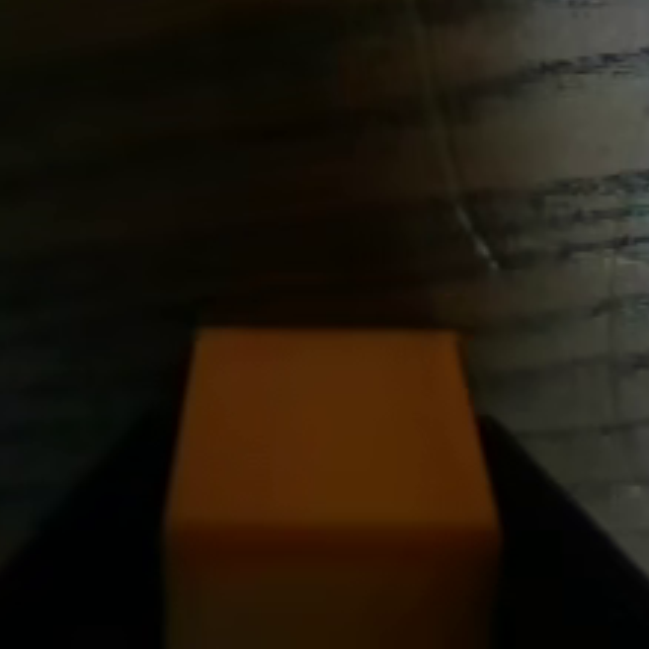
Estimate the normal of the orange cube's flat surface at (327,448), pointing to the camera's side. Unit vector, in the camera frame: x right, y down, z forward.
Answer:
(0.03, -0.78, -0.63)
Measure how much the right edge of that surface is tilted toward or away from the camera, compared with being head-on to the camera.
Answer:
Away by 3 degrees.
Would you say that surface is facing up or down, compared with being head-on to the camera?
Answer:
Up.
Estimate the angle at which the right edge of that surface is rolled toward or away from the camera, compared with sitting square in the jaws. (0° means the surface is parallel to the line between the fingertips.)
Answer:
Away by 2 degrees.
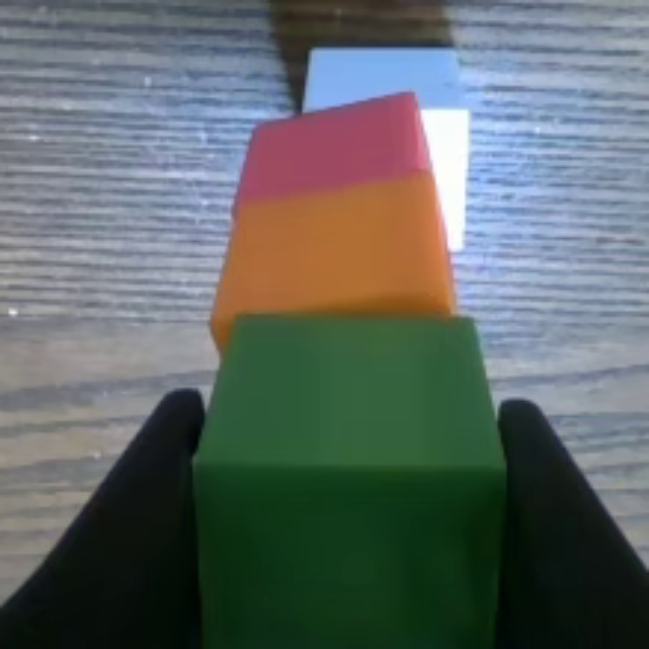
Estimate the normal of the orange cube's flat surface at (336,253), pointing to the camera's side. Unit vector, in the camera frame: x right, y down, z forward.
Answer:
(-0.18, -0.78, -0.60)
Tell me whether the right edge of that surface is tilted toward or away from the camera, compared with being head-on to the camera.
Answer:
Toward.
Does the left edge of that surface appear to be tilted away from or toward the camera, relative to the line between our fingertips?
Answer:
Away.
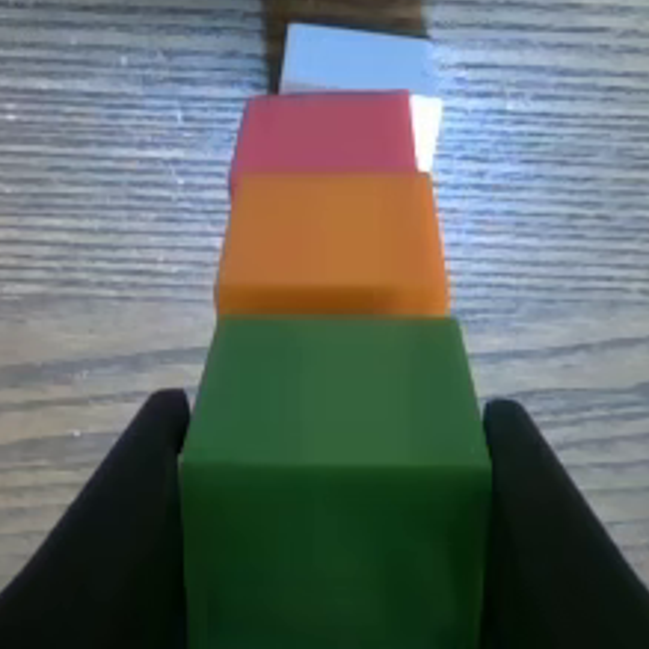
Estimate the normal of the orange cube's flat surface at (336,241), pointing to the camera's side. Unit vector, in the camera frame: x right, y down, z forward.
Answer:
(-0.06, -0.75, -0.66)
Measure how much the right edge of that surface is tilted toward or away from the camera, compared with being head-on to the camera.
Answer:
Toward by 5 degrees.
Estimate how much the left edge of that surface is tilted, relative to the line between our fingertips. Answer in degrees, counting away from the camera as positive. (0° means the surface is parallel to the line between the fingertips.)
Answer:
4
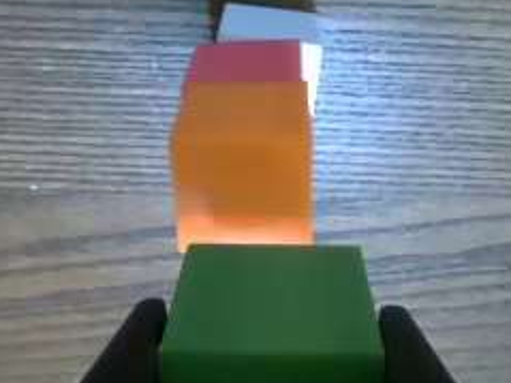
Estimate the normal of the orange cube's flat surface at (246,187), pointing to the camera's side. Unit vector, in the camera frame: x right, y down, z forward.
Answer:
(-0.08, 0.43, -0.90)
